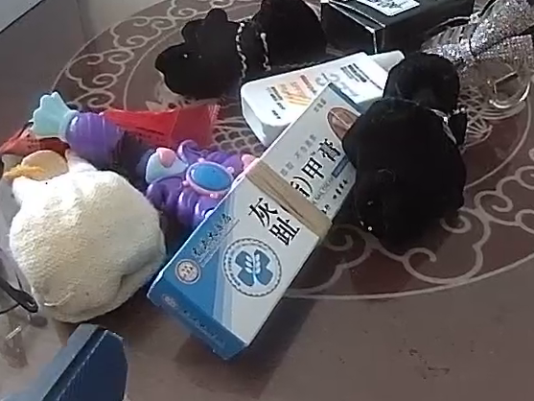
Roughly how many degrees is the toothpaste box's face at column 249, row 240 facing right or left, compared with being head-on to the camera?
Right by 24 degrees.

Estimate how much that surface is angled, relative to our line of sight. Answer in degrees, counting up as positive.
26

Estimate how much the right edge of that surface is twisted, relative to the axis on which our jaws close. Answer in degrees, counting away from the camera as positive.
32

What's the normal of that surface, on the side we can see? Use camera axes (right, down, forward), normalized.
[0.41, -0.45, -0.79]

